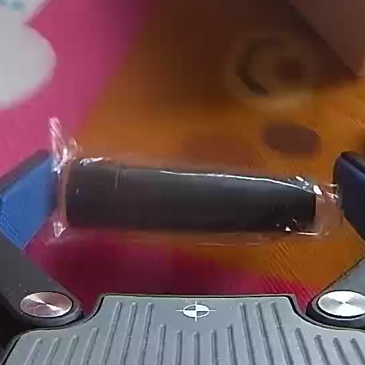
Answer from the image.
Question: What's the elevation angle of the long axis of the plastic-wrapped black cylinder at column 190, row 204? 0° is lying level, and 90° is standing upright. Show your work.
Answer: Ends: left column 63, row 196; right column 316, row 204
Axis, right to left (right, down, forward): x=-1.00, y=-0.04, z=-0.04
Up: x=0.03, y=-0.53, z=-0.85
Result: 1°

